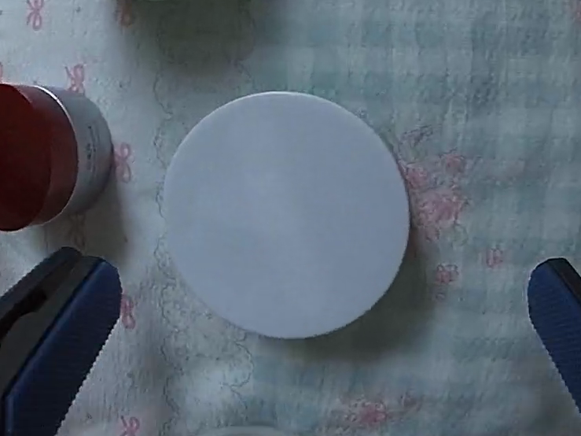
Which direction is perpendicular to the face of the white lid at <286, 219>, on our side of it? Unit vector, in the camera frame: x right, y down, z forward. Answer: x=-0.19, y=0.18, z=-0.97
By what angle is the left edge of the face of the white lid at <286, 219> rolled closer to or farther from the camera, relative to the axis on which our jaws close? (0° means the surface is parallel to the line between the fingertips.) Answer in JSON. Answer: {"direction": "farther", "degrees": 7}
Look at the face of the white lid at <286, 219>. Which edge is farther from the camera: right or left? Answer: The left edge
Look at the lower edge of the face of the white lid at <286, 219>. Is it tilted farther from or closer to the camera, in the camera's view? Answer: Farther
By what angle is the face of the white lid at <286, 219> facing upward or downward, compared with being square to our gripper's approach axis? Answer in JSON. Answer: {"direction": "up", "degrees": 15}
